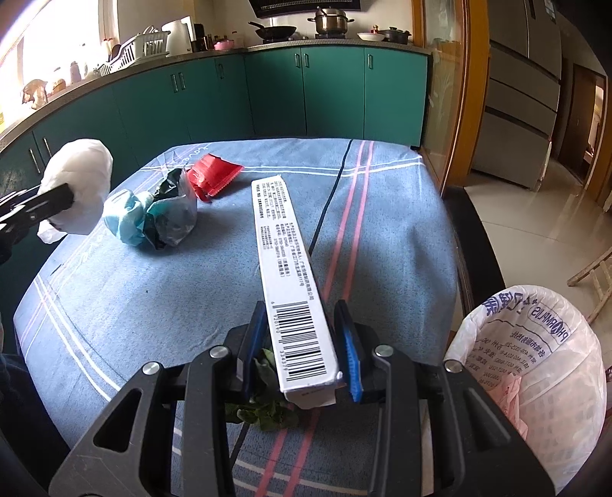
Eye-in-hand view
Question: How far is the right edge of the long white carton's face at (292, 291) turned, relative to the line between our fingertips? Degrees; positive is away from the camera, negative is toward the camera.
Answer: -1

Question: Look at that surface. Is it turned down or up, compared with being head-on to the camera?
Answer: up

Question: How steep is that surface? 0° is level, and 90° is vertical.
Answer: 5 degrees

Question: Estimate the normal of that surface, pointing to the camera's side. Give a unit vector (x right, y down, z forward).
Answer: x=0.00, y=-0.65, z=-0.76

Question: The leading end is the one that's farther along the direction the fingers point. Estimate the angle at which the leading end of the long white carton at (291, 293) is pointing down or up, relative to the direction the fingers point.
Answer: 34 degrees up

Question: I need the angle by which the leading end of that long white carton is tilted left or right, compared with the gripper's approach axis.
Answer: 14 degrees left

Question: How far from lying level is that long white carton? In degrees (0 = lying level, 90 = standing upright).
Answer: 5 degrees

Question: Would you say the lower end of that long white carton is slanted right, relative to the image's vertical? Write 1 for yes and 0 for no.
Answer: 1

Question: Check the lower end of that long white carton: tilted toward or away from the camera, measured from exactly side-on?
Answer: toward

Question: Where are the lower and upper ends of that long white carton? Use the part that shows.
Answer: (317, 408) and (268, 176)

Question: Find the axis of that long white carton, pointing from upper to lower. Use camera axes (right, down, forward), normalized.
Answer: x=0.21, y=0.74, z=-0.64

